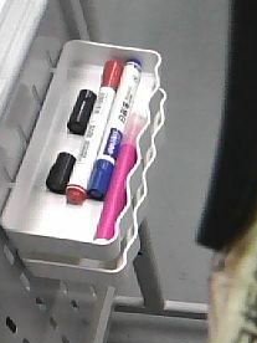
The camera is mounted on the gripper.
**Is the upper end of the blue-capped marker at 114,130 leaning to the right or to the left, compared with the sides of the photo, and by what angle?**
17 degrees right

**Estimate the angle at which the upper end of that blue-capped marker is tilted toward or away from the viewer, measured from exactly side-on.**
43 degrees away

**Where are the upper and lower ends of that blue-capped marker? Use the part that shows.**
136,60 and 93,198

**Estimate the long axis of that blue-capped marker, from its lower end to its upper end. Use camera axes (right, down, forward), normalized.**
[0.22, -0.74, 0.63]

